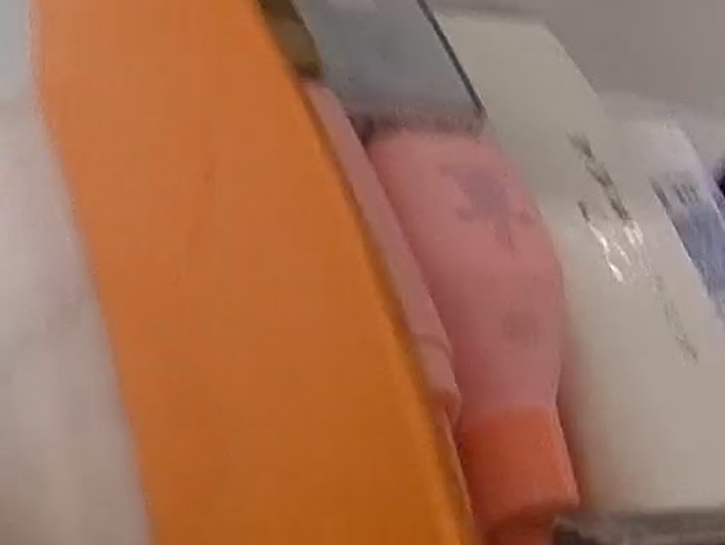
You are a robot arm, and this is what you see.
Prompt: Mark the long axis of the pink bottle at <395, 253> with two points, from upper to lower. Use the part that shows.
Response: <314, 80> and <461, 432>

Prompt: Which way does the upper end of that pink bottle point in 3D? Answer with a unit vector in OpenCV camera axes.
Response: x=-0.31, y=-0.80, z=0.51

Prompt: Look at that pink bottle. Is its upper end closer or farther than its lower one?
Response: farther

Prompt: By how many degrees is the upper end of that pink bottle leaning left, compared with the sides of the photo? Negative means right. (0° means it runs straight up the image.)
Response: 23

